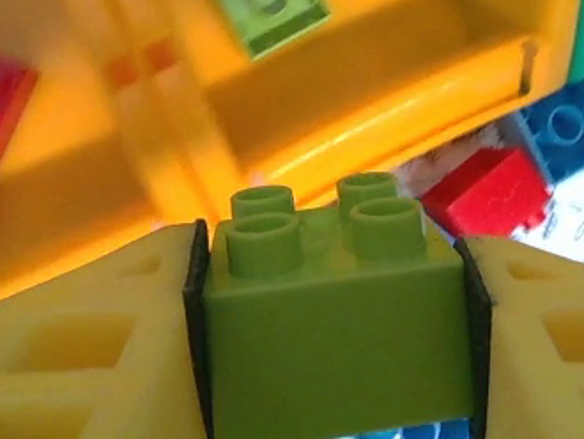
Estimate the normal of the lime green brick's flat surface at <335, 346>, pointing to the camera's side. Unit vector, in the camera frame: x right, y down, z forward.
[0.05, 0.31, -0.95]

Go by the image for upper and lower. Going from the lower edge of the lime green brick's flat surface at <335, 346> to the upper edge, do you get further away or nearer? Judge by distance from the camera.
nearer

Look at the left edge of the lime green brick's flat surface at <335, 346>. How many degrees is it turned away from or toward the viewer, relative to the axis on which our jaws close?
6 degrees toward

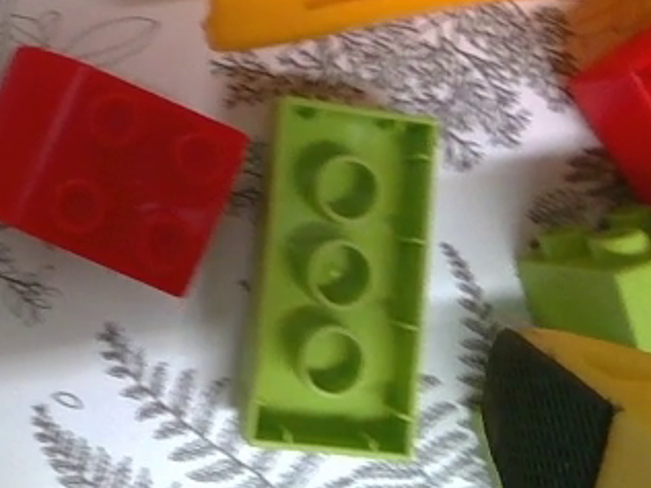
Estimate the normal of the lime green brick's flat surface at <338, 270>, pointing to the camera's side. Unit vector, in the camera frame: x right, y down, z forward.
[0.29, 0.06, -0.95]

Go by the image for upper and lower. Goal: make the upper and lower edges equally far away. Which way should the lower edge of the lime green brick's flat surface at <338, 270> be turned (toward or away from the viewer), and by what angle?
turn it 5 degrees toward the viewer

